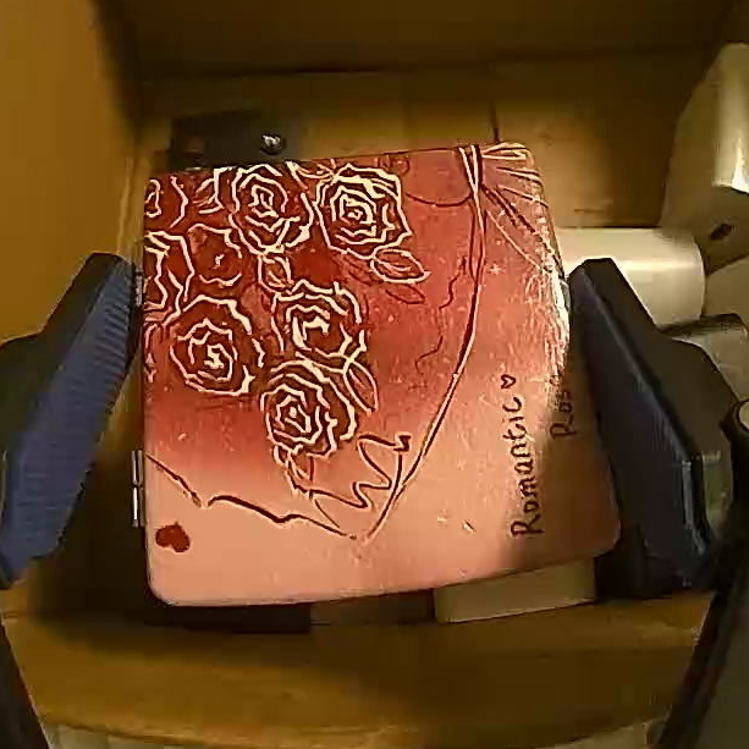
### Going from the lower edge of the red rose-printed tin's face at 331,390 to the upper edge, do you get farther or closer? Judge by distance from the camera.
farther

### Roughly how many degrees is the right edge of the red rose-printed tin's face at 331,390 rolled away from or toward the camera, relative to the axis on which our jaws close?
toward by 1 degree

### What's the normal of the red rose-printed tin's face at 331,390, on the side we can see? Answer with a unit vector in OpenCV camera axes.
(0.04, -0.25, -0.97)

